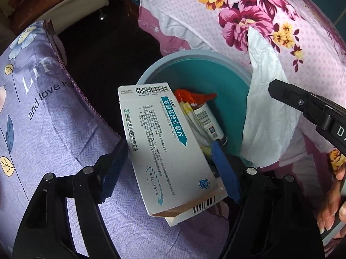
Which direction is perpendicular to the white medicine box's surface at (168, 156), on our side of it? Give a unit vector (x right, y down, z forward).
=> [0.22, -0.47, -0.85]
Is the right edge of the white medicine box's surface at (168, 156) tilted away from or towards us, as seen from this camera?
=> away
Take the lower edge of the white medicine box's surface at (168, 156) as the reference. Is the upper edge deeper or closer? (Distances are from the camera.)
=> deeper
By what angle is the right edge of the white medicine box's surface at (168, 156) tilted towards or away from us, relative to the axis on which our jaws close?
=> 11 deg away
